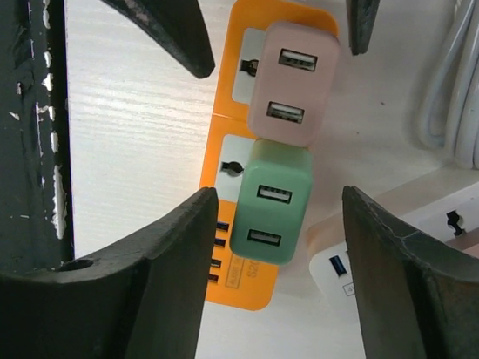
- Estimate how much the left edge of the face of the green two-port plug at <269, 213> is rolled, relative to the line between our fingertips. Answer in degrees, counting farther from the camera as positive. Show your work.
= Normal (right, down, forward): [-0.15, 0.32, -0.94]
Line between the fingertips: [0.99, 0.00, -0.11]
Result: 2
